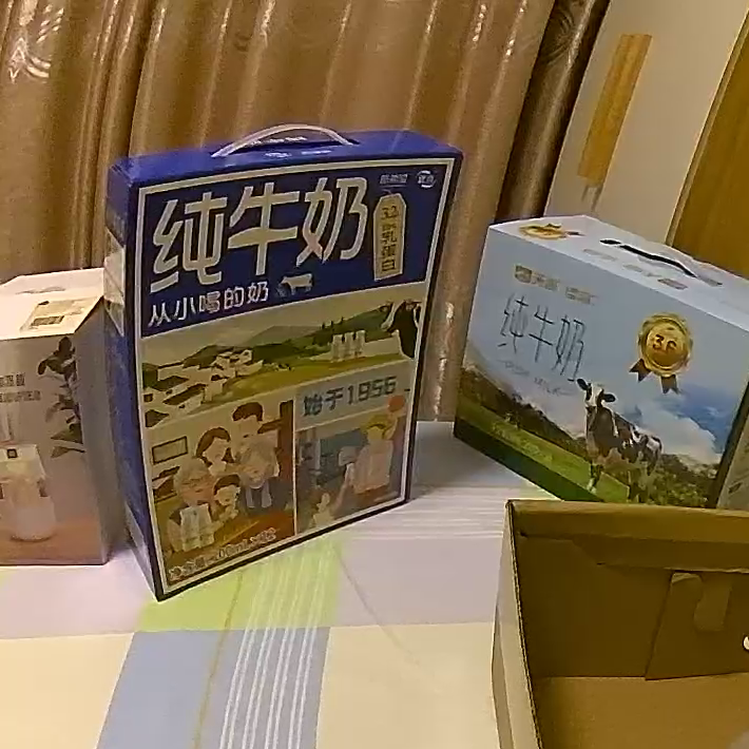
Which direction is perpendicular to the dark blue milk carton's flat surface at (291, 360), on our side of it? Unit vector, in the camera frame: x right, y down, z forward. [0.47, 0.37, -0.80]
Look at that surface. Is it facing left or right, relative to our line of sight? Right
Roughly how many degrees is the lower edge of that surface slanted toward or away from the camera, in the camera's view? Away by 22 deg
